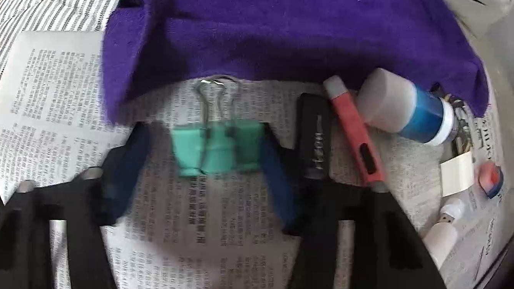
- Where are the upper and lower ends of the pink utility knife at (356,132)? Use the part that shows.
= (331,77) and (375,188)
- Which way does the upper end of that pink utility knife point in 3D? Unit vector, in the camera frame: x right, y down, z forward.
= x=-0.33, y=-0.94, z=0.13
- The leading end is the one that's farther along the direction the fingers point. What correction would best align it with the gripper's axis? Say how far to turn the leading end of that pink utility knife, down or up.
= turn it down by 44°
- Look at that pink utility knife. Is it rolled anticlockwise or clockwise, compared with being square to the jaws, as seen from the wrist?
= anticlockwise
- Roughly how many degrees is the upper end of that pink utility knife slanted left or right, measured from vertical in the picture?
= left by 22°
